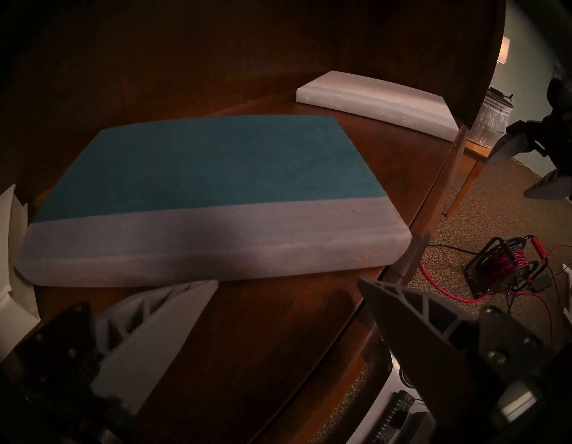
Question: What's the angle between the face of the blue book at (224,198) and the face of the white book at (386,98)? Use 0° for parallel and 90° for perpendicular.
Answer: 2 deg

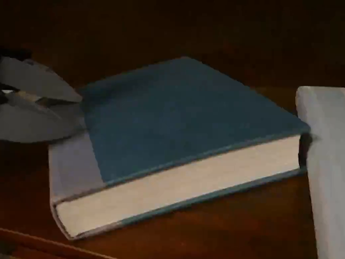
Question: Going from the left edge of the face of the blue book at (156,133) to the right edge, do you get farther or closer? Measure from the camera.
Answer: closer

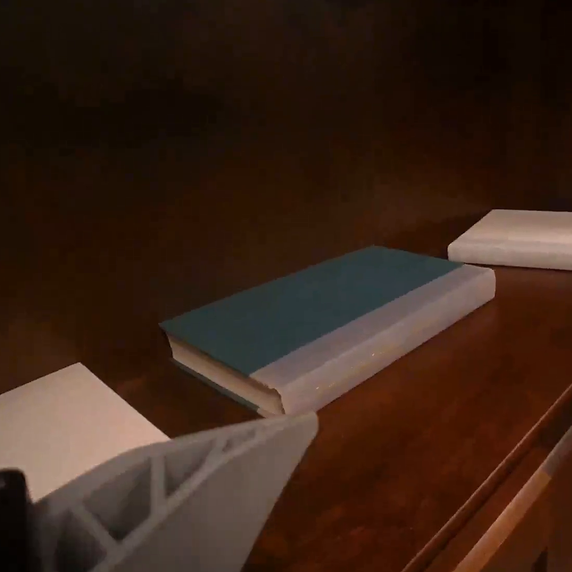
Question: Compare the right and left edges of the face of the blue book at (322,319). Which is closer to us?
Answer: the right edge

